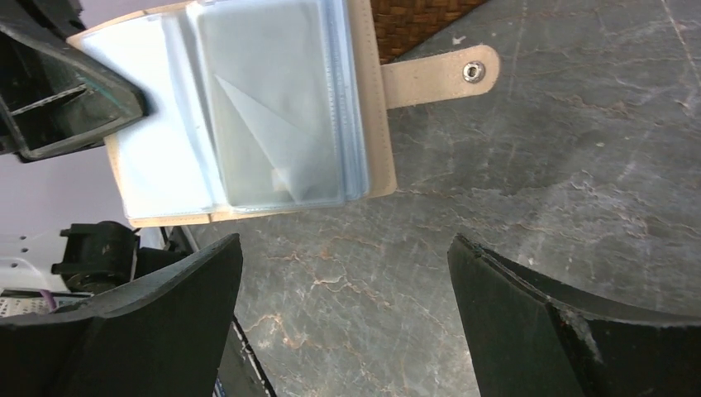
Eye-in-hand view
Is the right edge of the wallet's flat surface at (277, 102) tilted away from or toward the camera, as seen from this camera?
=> toward
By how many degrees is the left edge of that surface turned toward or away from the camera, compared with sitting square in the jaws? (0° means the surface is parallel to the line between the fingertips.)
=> away by 6 deg
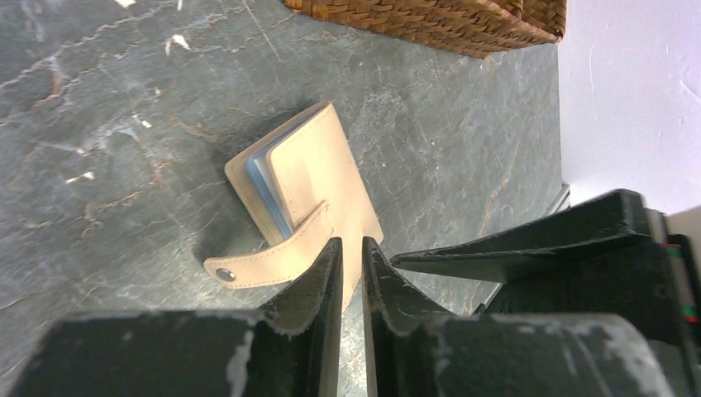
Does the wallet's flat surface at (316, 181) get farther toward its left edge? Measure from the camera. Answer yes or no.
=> no
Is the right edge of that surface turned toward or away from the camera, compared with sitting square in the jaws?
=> away
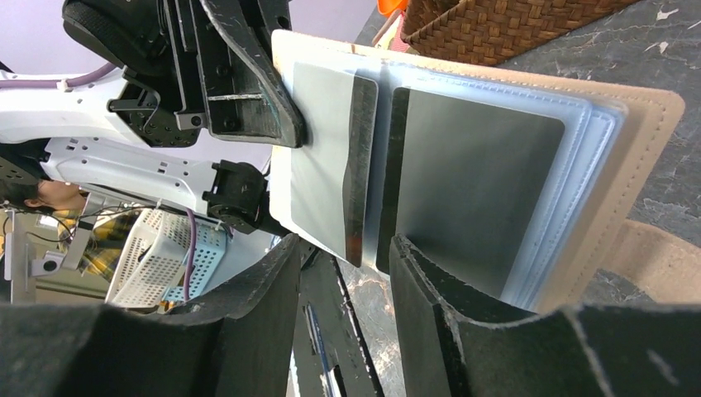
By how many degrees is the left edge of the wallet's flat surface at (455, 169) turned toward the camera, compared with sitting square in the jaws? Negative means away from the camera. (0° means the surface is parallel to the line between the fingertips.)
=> -37
